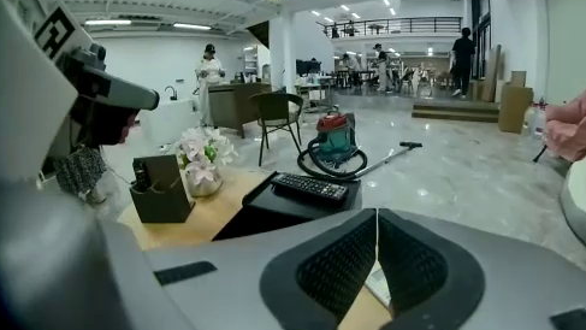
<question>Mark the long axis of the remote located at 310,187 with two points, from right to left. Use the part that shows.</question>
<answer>346,195 and 273,176</answer>
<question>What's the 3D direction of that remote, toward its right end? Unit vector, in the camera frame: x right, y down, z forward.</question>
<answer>(0.76, 0.17, -0.63)</answer>
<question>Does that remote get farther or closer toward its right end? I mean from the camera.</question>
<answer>closer</answer>
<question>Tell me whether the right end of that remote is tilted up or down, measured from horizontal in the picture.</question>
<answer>down</answer>
